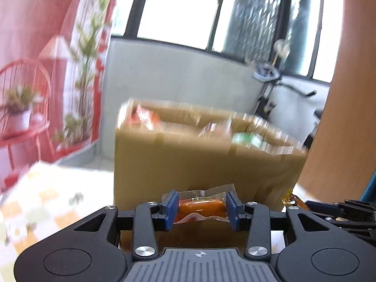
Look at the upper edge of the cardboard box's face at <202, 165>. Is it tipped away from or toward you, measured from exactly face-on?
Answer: toward
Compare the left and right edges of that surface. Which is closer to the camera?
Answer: left
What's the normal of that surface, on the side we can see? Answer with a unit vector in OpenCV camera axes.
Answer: [0.18, 0.37, -0.91]
